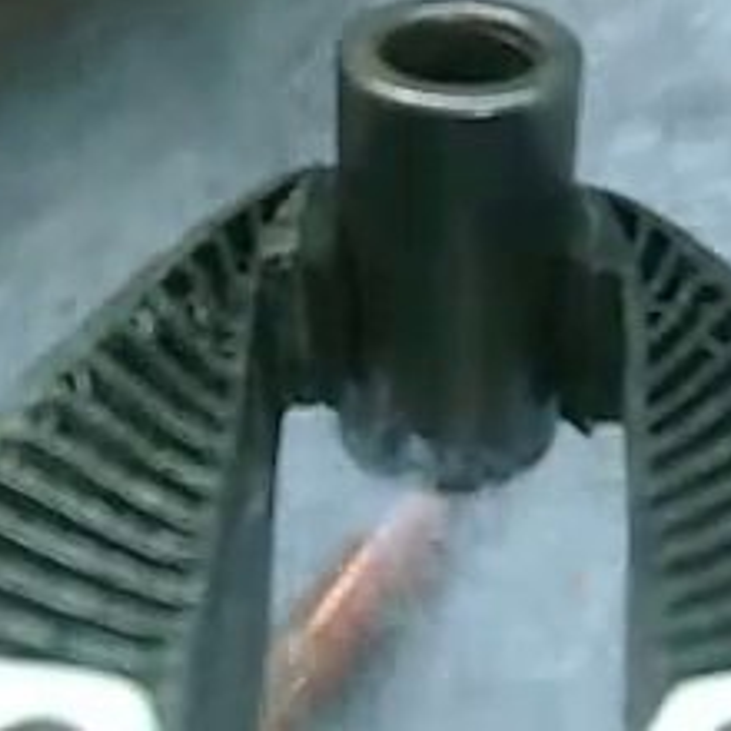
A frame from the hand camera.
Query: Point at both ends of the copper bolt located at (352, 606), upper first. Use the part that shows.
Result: (443, 499) and (255, 720)
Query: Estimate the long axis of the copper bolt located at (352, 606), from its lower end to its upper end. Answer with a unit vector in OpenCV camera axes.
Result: [0.68, -0.73, 0.04]
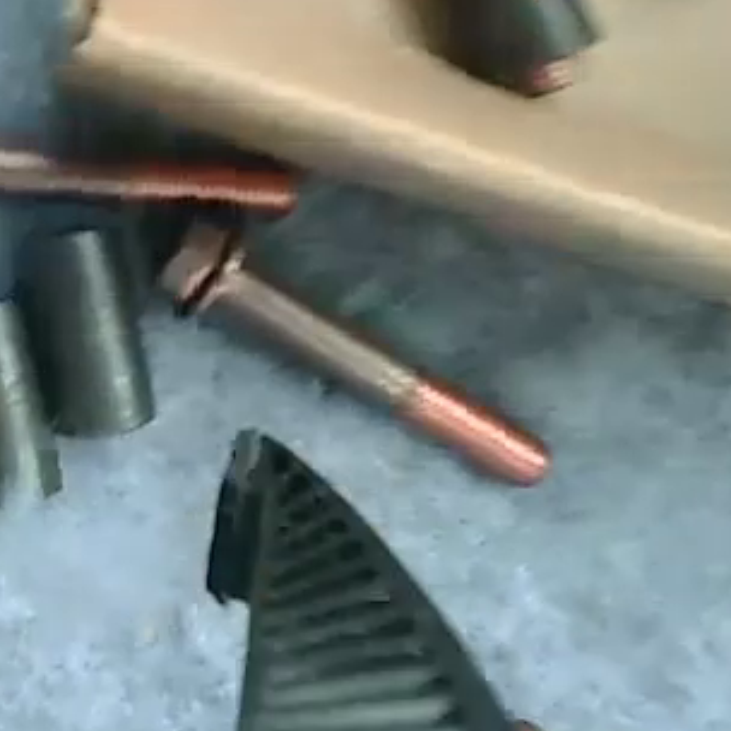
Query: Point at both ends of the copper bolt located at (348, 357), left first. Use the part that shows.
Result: (175, 251) and (544, 476)
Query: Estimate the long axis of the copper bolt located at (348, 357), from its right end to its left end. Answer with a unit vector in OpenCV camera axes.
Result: [-0.78, -0.49, -0.38]
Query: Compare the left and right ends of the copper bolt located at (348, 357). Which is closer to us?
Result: left
